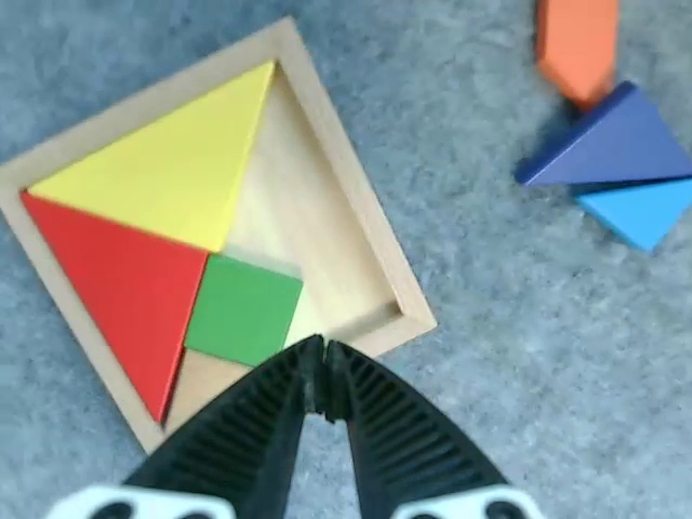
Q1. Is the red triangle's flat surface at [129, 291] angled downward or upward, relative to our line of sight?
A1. down

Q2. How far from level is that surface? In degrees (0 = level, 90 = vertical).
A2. 1 degree

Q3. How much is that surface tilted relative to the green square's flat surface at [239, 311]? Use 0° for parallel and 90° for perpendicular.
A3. 1 degree

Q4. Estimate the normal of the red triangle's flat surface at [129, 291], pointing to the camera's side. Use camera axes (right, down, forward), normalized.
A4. x=0.00, y=0.15, z=-0.99

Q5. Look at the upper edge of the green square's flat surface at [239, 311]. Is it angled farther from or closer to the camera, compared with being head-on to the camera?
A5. closer

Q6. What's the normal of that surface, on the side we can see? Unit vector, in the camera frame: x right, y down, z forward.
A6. x=0.02, y=0.13, z=-0.99

